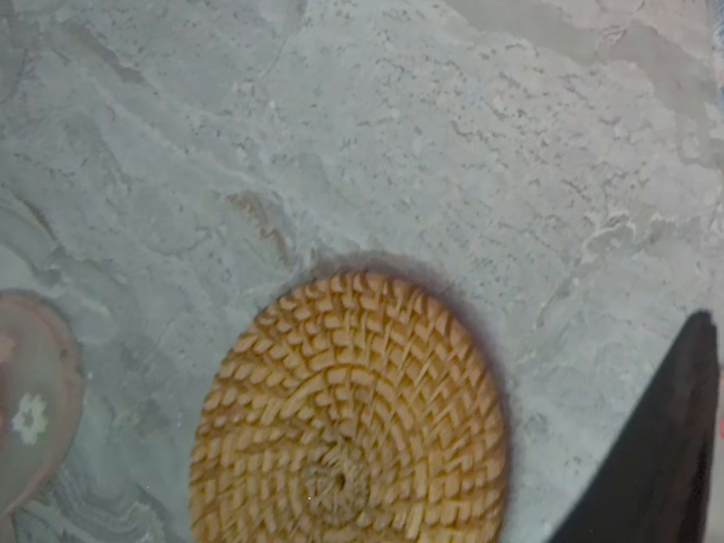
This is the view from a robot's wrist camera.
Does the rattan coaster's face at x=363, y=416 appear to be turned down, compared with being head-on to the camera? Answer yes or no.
yes

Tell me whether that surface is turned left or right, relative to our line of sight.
left

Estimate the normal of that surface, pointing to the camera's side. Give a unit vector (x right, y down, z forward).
[-0.70, 0.18, -0.69]

